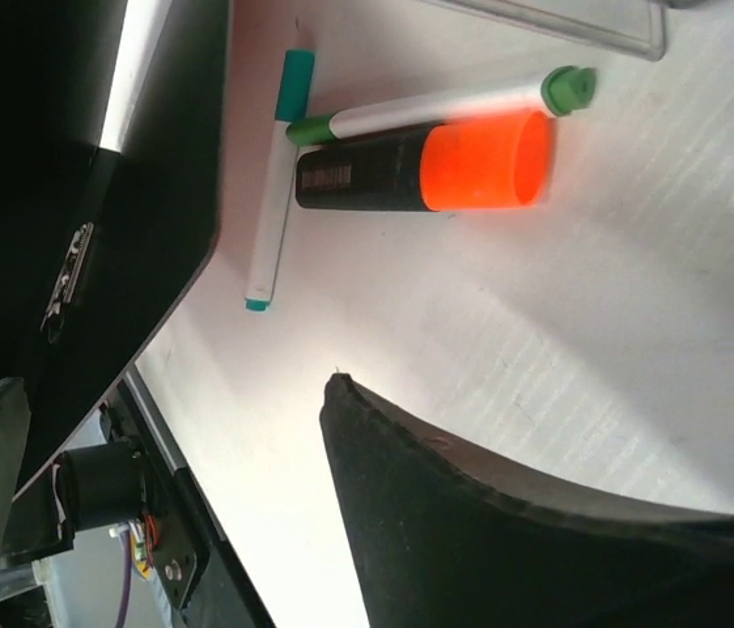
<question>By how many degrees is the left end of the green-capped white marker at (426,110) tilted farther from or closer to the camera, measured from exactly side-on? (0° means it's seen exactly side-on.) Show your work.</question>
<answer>Ends: left (287,133); right (595,82)
Axis, right to left (right, down, forward): x=-0.67, y=-0.19, z=0.72
Result: farther from the camera by 45 degrees</answer>
